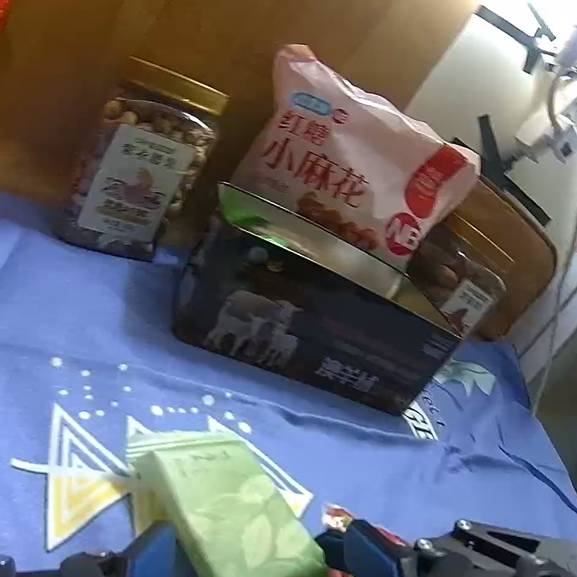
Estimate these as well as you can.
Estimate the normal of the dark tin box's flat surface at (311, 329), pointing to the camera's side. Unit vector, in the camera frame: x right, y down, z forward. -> x=0.19, y=0.43, z=-0.88
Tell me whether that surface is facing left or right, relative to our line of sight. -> Right
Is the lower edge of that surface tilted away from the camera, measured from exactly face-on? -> Yes
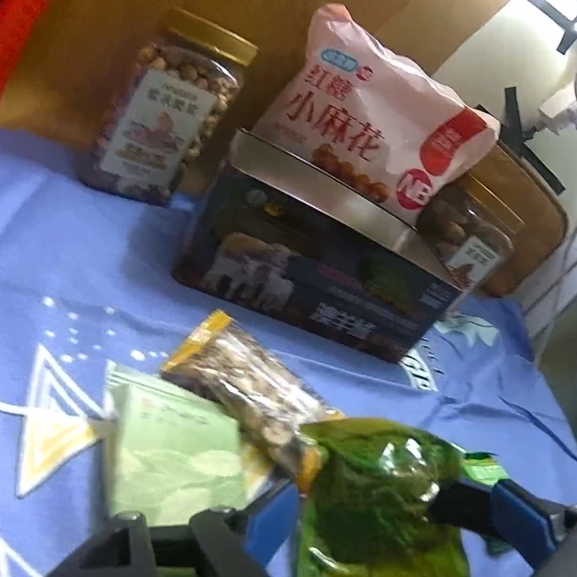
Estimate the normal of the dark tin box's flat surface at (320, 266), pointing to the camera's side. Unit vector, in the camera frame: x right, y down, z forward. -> x=0.13, y=0.51, z=-0.85
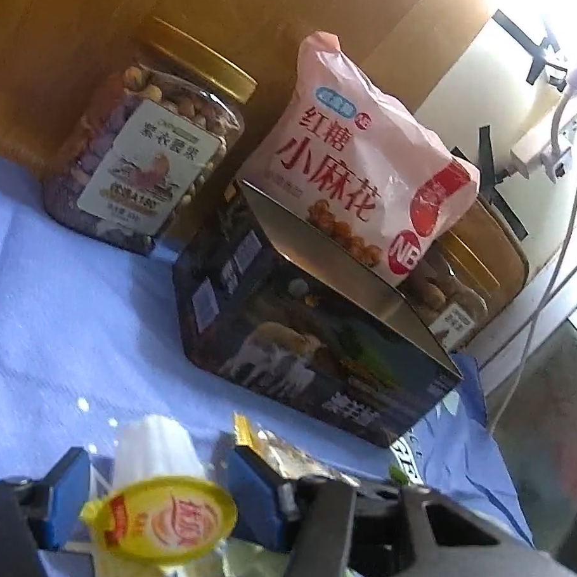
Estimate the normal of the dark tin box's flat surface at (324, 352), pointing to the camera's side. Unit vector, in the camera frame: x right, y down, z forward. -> x=0.28, y=0.51, z=-0.81
